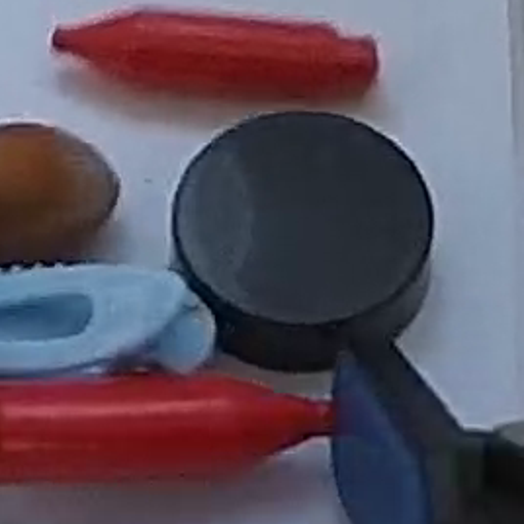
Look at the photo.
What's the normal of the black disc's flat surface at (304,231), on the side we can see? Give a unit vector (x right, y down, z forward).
(0.07, -0.49, -0.87)
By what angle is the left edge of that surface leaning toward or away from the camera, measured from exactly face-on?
7° toward
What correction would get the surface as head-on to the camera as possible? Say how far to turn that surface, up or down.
Turn it 31° down
